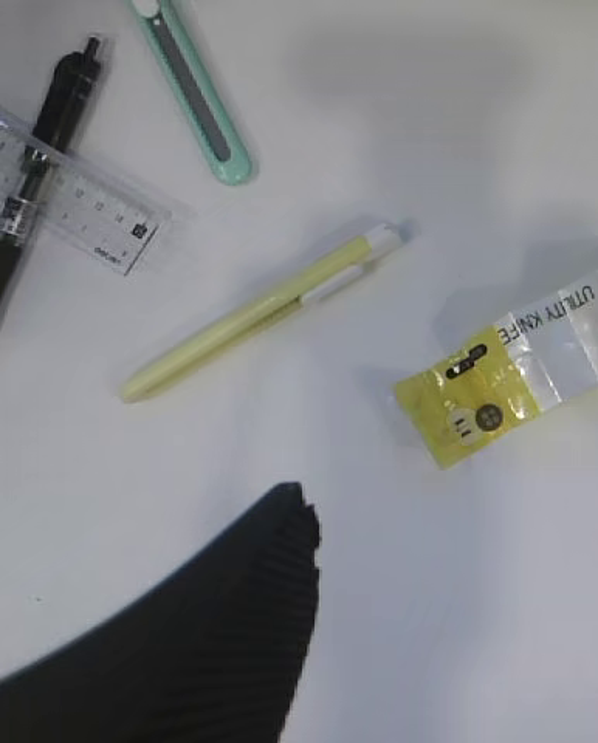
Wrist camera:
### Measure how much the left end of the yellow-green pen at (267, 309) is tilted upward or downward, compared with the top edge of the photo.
31° down

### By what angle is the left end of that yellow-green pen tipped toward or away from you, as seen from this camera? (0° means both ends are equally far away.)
14° away

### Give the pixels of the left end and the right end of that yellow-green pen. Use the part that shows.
(120, 396) and (400, 230)

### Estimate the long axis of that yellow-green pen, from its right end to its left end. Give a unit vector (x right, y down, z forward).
(-0.83, 0.51, 0.24)

